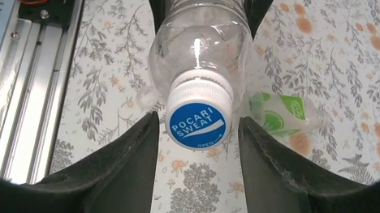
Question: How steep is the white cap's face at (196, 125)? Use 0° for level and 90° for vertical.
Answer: 61°

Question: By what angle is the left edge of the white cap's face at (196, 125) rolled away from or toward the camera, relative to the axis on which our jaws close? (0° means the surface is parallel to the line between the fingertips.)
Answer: away by 1°

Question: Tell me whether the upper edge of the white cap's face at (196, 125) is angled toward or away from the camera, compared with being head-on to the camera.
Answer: toward

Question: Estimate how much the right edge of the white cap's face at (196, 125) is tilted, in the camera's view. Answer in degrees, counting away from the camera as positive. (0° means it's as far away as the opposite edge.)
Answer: -3

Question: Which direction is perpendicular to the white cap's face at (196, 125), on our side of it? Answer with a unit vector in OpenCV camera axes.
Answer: [-0.05, 0.60, -0.80]

